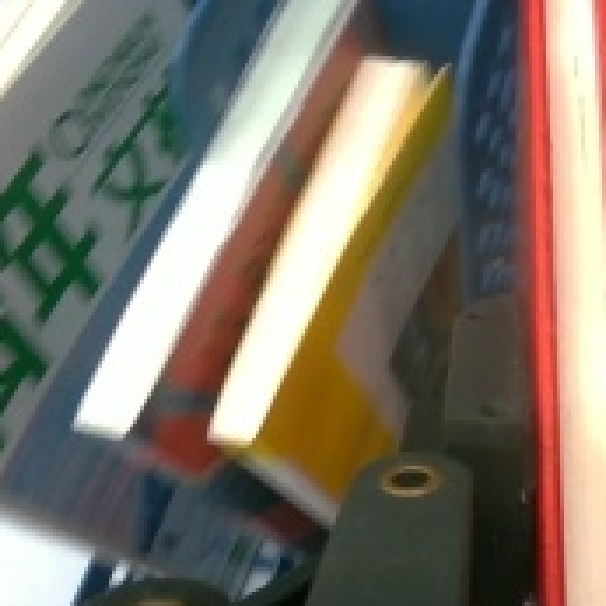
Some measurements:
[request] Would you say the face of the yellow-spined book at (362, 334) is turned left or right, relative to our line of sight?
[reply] right
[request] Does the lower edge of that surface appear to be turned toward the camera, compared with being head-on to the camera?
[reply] no
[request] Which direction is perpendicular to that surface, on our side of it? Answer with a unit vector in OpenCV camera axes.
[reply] [0.84, 0.21, -0.50]
